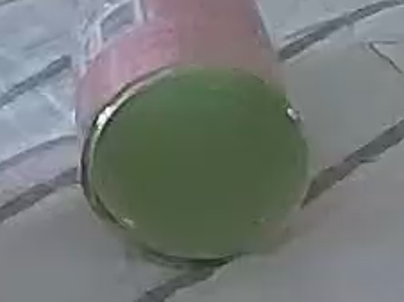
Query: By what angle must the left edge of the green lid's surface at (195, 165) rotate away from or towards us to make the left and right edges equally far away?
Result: turn it 9° away from us
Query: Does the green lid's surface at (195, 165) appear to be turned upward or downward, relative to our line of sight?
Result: downward
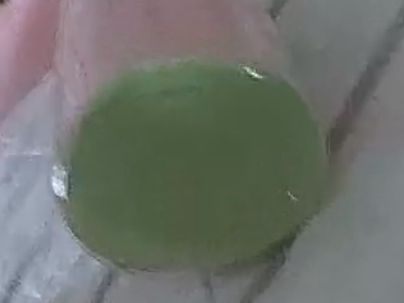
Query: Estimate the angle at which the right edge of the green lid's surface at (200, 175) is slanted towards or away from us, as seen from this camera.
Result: 8° away from us
